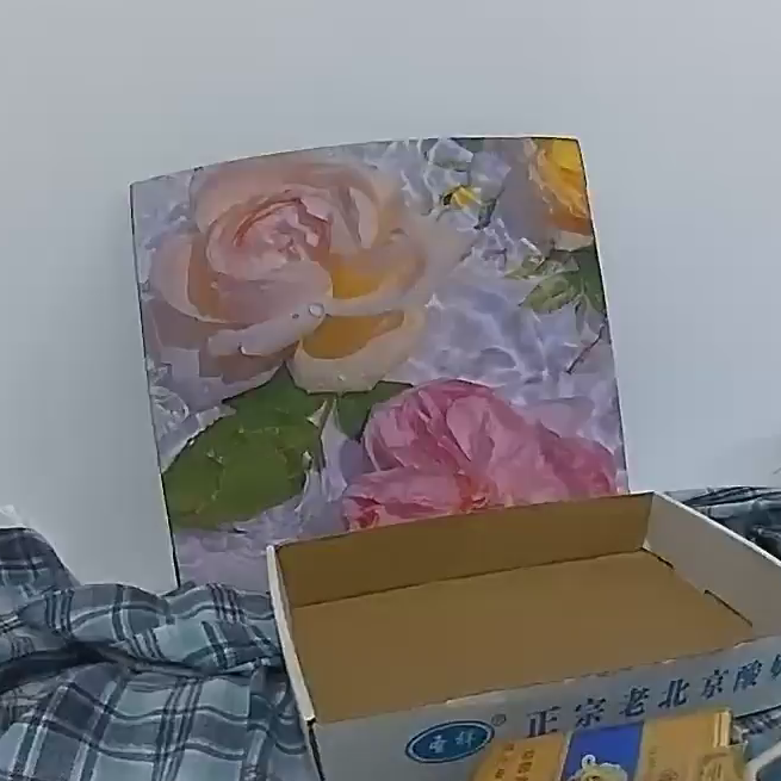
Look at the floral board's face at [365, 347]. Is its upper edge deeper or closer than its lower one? Deeper.
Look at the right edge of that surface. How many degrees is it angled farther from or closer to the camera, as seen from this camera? 3 deg farther.
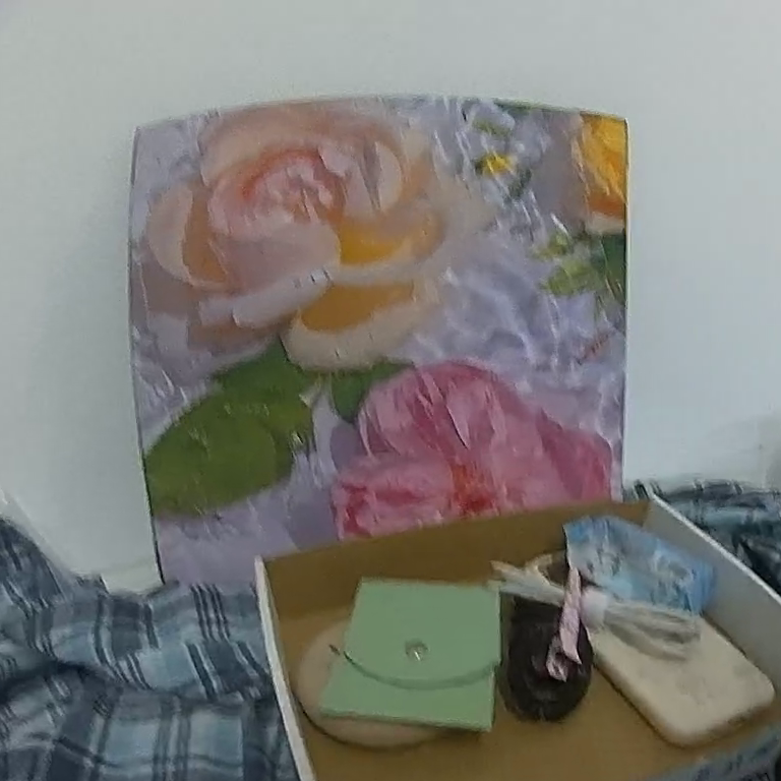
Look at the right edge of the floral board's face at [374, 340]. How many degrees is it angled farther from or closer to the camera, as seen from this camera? 7 deg farther.
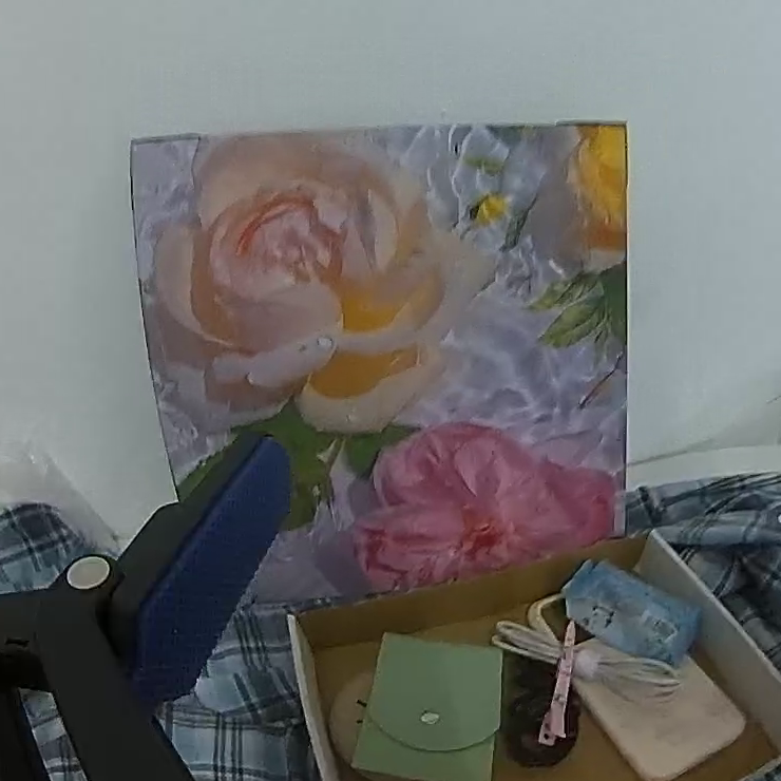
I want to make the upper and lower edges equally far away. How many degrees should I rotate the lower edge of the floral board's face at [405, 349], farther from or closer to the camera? Turn it 15 deg closer to the camera.
